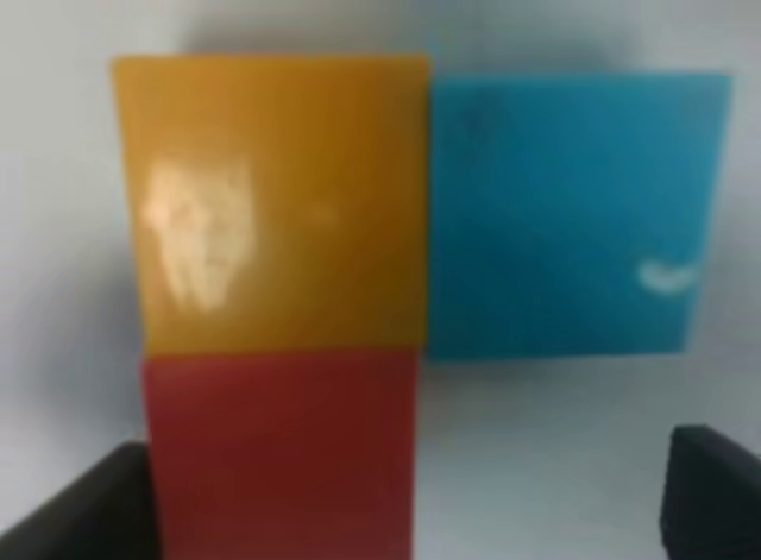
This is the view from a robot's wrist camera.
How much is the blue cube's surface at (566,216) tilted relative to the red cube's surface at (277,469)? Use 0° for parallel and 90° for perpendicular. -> 2 deg
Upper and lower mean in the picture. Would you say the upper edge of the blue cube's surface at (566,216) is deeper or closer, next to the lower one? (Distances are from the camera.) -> closer
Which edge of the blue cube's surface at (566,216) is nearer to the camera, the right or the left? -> the left edge
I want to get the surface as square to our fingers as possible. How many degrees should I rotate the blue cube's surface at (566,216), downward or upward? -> turn it 7 deg downward
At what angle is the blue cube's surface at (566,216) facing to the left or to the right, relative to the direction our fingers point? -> 3 deg to the right
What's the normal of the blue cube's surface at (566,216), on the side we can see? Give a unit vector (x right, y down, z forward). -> (0.09, 0.26, -0.96)
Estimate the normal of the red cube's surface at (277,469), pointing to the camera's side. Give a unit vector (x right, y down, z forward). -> (0.09, 0.23, -0.97)
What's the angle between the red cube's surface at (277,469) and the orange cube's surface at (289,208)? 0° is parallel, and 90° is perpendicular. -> 2 deg
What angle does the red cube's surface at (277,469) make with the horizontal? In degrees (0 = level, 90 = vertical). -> 2 deg
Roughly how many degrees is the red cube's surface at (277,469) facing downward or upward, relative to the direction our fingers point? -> 9 deg upward
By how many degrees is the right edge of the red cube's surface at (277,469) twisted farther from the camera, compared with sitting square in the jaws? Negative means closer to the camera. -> 3
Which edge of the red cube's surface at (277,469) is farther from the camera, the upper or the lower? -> the lower edge
